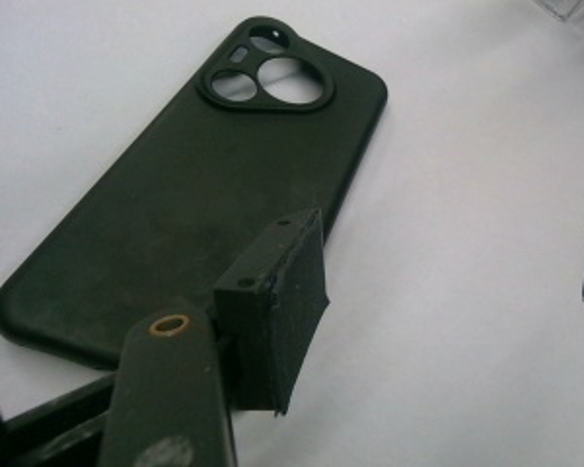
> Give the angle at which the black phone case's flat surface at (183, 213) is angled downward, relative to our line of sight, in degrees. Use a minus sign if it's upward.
-29
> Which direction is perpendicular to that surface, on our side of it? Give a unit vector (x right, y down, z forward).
[0.11, -0.45, -0.89]
